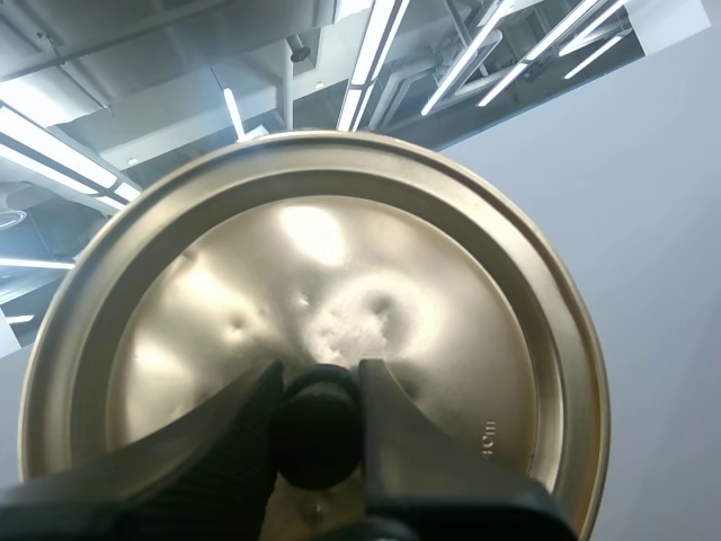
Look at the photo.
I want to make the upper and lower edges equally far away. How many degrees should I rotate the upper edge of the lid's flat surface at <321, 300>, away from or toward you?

Turn it 3 deg toward me

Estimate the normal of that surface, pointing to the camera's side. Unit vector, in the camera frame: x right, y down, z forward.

x=0.03, y=-0.12, z=-0.99

